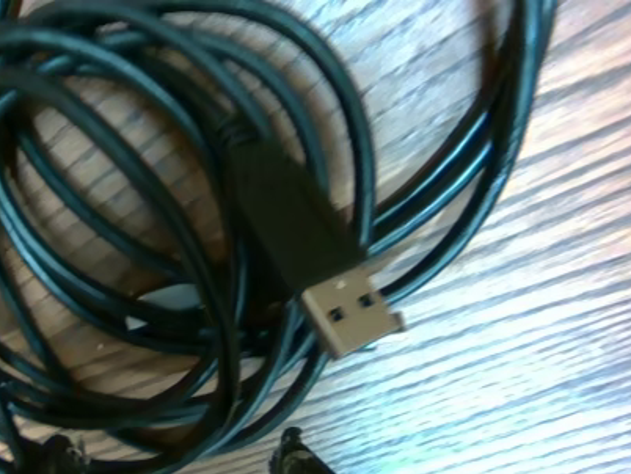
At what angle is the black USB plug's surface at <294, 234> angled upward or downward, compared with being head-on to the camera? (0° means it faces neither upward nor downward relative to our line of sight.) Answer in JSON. {"direction": "up", "degrees": 29}
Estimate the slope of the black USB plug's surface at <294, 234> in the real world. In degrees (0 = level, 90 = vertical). 41 degrees.
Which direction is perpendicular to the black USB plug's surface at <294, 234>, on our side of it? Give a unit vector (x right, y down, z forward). (0.03, -0.48, -0.87)
